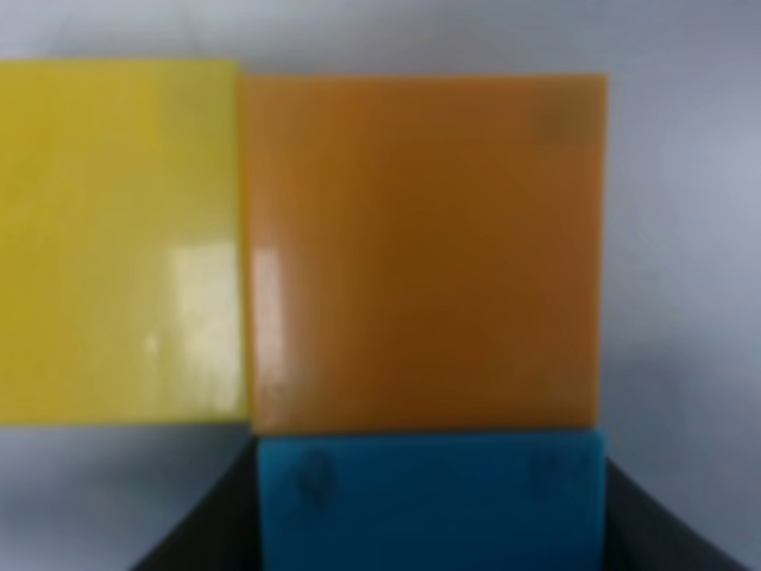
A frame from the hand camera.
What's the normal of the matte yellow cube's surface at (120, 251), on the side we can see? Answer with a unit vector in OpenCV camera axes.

[0.00, 0.12, -0.99]

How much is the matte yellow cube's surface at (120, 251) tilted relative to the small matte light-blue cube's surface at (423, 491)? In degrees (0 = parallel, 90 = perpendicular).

1 degree

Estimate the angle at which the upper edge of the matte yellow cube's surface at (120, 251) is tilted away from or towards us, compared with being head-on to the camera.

Towards us by 4 degrees

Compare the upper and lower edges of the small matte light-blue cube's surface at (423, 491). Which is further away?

The lower edge

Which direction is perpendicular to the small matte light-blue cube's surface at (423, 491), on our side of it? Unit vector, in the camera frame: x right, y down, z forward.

[-0.01, 0.10, -0.99]

